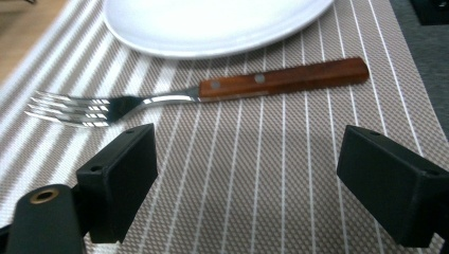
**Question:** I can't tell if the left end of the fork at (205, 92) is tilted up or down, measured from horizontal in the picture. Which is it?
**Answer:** down

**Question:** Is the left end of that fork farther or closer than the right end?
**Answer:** farther

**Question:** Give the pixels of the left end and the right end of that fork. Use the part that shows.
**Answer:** (28, 122) and (368, 66)

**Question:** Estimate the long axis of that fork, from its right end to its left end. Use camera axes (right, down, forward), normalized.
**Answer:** [-0.98, 0.13, 0.17]

